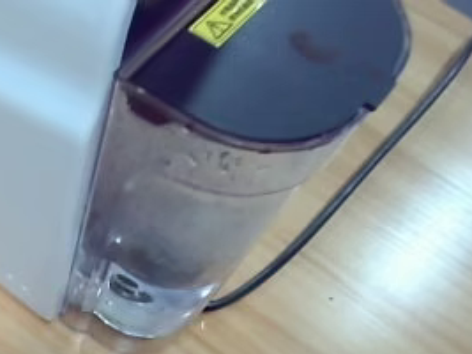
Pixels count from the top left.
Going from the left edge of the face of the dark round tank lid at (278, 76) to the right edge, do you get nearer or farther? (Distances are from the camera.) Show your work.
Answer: Normal (right, down, forward): [0.33, -0.62, -0.71]
Result: Farther
